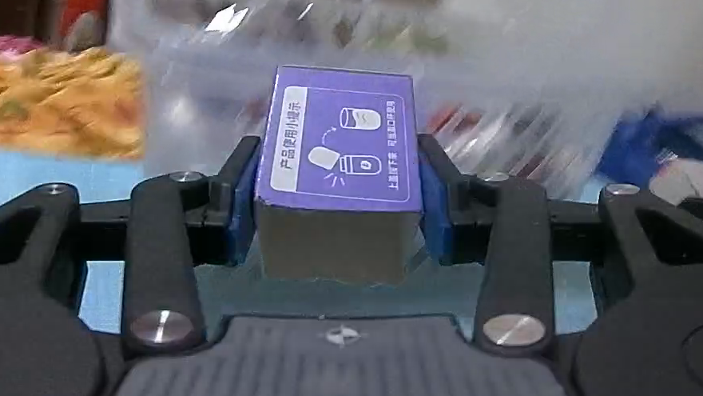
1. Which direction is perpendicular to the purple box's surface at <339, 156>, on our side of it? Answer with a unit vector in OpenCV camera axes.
x=0.03, y=-0.68, z=-0.73
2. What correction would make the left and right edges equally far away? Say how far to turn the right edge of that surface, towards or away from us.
Turn it 2° towards us.
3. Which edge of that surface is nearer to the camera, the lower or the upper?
Lower.
